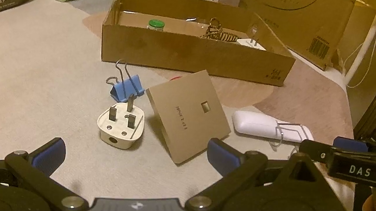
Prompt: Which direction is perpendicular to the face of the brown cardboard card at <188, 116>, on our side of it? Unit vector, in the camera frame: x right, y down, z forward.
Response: x=0.56, y=-0.22, z=-0.80

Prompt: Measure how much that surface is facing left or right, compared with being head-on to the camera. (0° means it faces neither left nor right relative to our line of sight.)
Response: right by 35°

